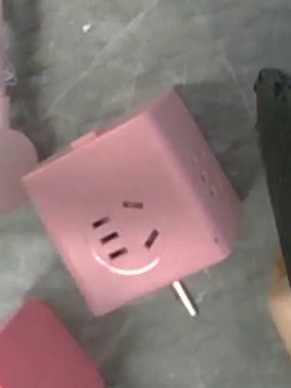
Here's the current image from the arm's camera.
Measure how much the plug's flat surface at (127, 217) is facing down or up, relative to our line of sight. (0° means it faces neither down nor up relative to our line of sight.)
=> Down by 19 deg.
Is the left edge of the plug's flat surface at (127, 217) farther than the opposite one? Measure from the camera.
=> Yes.
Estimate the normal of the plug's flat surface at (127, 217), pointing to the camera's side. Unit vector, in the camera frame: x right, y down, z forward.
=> (-0.20, 0.29, -0.94)
